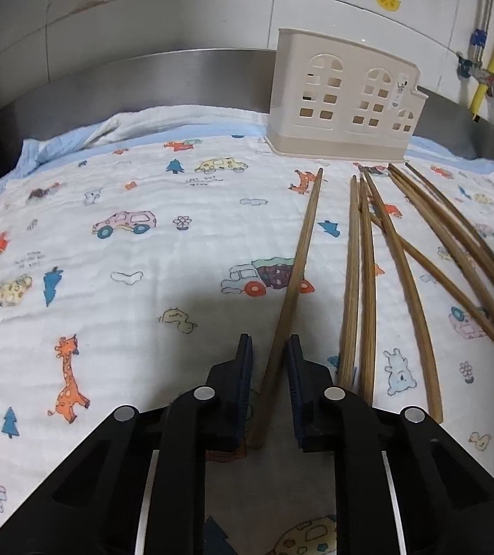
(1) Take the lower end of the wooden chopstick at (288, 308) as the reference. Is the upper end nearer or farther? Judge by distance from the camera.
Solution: Farther.
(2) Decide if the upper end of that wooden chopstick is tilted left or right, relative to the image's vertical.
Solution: Right.
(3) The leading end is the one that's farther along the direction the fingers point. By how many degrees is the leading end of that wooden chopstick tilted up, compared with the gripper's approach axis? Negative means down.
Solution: 35
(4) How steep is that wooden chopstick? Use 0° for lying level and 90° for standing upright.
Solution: 0 deg.
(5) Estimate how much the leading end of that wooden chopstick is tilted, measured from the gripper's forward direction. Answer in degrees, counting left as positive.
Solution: -17
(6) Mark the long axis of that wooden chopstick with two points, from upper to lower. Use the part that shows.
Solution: (320, 167) and (251, 447)
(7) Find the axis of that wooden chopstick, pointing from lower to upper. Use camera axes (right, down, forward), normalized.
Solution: x=0.29, y=-0.75, z=0.59
